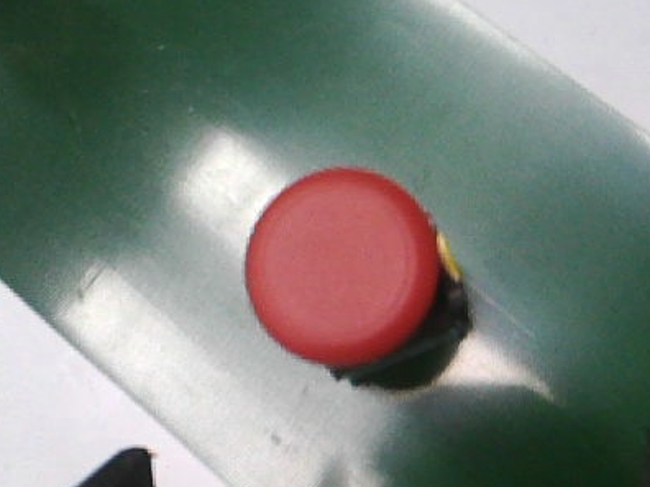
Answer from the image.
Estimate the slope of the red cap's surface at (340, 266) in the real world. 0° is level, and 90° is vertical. 1°
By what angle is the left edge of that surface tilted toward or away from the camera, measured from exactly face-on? Away by 12°
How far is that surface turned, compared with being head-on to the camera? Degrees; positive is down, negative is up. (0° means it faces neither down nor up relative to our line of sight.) -11
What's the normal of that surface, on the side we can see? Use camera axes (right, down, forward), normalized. (-0.22, -0.21, -0.95)
